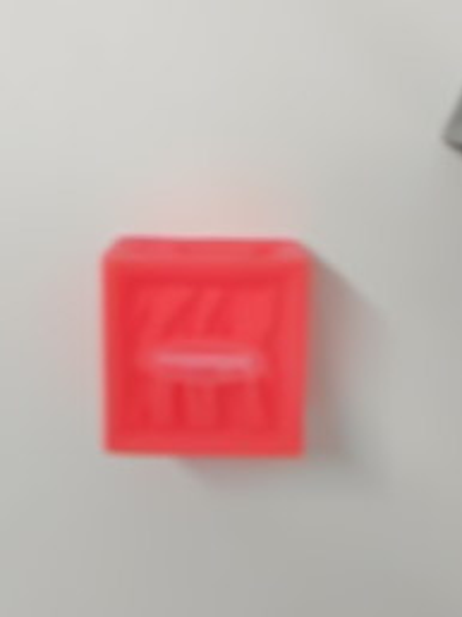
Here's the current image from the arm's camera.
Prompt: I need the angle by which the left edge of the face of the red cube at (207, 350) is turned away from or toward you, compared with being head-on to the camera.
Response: 0°

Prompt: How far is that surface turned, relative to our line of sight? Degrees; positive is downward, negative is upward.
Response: 6

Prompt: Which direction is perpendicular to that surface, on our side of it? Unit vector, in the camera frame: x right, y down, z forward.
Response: x=0.03, y=0.07, z=-1.00

